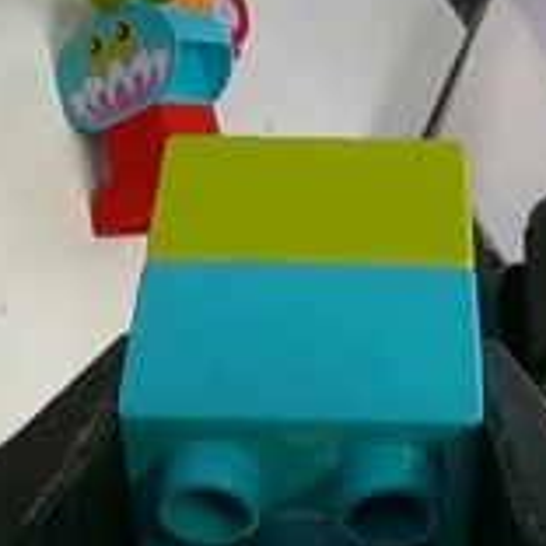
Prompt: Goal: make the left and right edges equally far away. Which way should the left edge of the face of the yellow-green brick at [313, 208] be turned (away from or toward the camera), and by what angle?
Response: turn it toward the camera by 1°

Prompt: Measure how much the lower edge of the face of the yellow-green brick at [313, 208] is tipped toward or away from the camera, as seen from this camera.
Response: toward the camera by 48°

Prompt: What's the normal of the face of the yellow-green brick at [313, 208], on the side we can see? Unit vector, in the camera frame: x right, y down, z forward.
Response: [-0.04, -0.71, -0.71]

